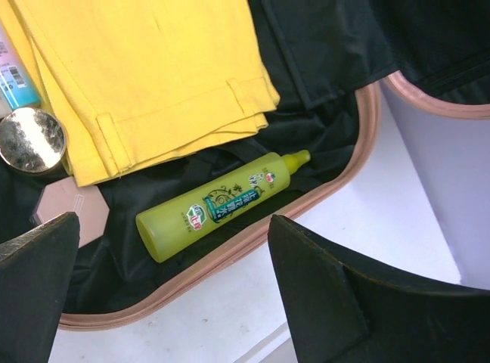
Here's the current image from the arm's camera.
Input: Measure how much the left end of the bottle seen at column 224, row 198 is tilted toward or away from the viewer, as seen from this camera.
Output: toward the viewer by 31 deg
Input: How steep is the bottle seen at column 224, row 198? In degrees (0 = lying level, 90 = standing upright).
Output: 3 deg
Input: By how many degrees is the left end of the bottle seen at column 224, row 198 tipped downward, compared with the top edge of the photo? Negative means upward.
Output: 29
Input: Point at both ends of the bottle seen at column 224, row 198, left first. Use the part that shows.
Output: column 143, row 242 and column 308, row 152
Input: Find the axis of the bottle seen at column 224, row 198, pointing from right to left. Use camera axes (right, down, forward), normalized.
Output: (-0.74, 0.40, -0.55)
